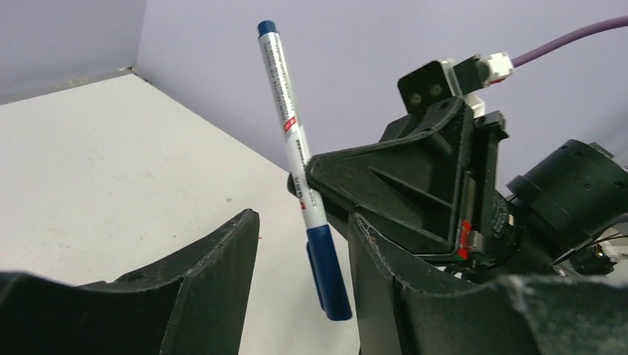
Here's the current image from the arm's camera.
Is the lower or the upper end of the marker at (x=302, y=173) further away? the upper end
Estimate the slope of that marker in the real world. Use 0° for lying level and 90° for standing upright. 32 degrees
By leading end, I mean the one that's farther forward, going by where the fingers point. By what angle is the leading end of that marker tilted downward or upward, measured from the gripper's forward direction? upward by 34 degrees
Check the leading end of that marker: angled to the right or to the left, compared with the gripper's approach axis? to the left
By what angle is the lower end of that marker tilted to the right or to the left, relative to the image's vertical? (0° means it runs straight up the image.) to the right by 14 degrees
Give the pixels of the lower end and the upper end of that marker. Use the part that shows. (x=338, y=321) and (x=265, y=20)
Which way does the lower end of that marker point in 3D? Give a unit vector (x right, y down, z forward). [0.24, 0.97, -0.10]
